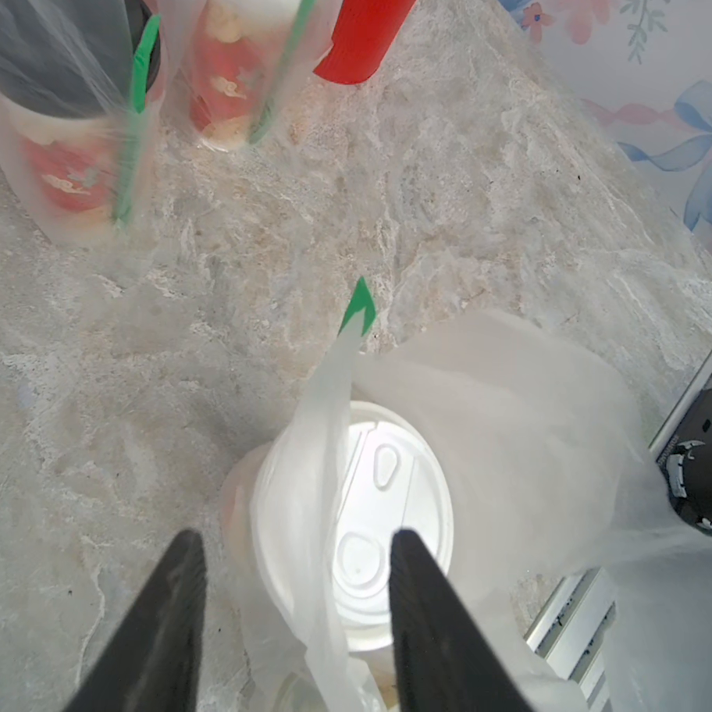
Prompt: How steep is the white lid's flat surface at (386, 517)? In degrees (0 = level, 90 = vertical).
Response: 6°

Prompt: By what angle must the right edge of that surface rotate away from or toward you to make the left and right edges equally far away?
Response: Turn it 29° toward me

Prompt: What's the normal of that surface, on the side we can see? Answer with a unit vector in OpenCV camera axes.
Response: (0.44, -0.15, -0.88)

